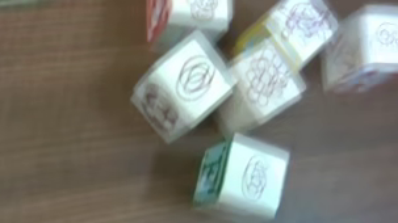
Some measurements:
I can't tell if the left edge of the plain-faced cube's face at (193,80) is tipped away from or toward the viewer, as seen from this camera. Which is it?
Toward.
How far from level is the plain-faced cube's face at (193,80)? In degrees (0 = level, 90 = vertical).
2 deg.
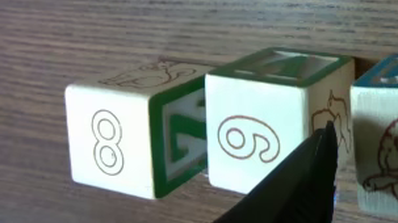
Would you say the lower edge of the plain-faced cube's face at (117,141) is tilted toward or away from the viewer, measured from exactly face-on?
Away.
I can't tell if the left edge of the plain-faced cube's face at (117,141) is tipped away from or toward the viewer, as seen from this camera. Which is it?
Away.
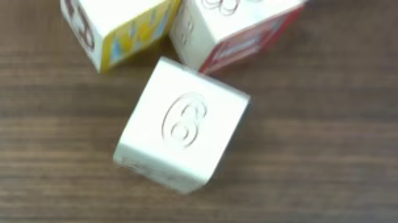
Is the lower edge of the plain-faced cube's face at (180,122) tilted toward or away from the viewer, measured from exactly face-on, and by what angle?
Toward by 15 deg.
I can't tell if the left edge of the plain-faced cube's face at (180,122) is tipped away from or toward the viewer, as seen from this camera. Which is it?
Toward.
